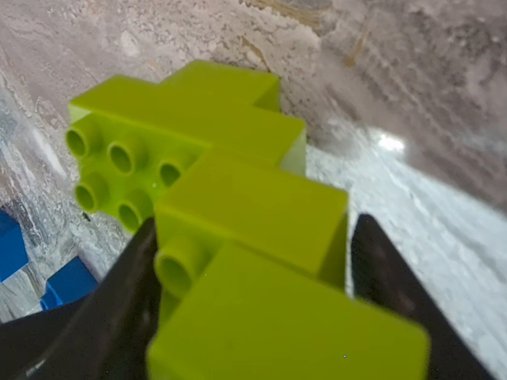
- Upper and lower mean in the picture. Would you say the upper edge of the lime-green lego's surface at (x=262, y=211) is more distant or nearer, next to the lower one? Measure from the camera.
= More distant
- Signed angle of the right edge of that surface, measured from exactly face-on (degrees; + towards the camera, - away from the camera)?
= 0
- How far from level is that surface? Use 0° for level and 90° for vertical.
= 84 degrees
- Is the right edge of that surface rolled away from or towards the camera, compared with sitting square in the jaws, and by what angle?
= Towards the camera by 1 degree
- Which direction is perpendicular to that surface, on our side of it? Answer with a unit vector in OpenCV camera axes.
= (-0.02, -0.69, -0.72)
